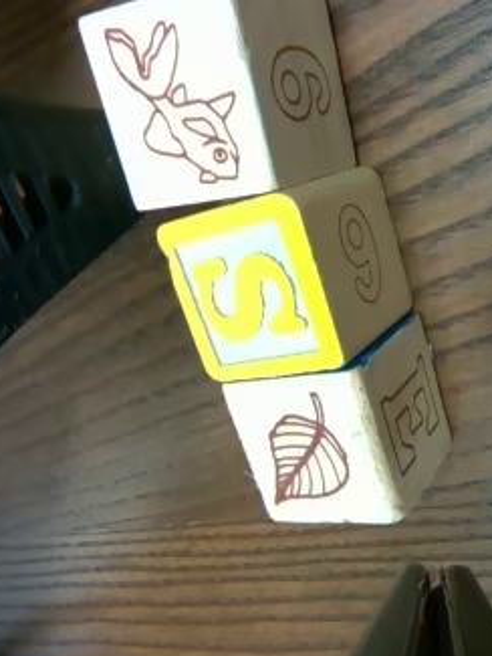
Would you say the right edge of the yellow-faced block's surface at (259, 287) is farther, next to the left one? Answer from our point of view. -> No
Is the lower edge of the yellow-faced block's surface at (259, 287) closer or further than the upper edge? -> Further
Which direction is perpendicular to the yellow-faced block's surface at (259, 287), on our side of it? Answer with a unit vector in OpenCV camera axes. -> x=-0.54, y=0.32, z=-0.78
